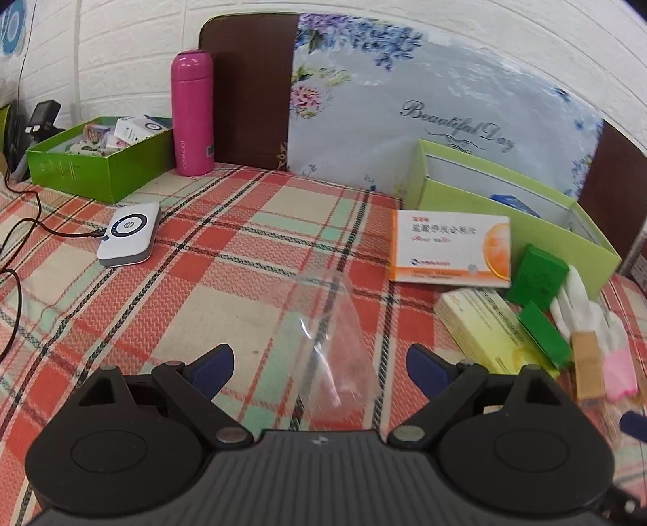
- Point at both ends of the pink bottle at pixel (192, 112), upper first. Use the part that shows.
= (193, 50) and (195, 176)
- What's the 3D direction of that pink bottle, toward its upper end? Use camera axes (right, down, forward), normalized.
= [0.14, -0.76, -0.64]
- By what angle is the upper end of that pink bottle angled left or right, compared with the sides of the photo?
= left by 1 deg
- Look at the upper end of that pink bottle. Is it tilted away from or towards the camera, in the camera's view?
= towards the camera
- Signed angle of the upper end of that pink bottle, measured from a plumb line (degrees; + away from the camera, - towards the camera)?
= 0
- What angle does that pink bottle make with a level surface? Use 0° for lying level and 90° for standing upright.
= 90 deg
